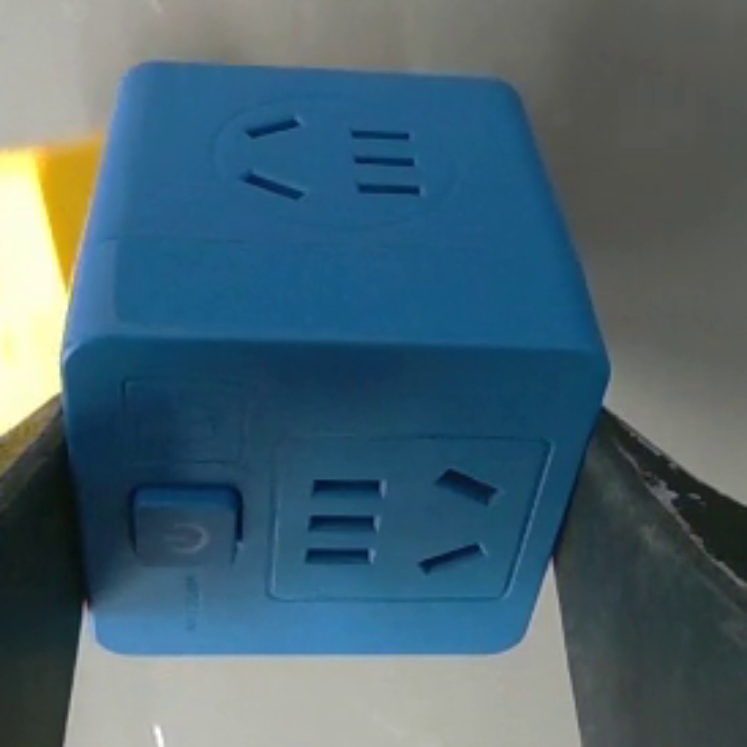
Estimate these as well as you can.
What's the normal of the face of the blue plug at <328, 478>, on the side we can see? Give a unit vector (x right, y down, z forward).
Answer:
x=0.07, y=0.65, z=-0.75
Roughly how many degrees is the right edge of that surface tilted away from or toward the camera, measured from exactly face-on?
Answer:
3° away from the camera
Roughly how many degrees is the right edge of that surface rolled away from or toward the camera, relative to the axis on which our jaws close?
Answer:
3° away from the camera
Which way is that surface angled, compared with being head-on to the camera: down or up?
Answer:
down
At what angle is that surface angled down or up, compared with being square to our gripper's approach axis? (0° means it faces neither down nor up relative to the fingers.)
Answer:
15° up
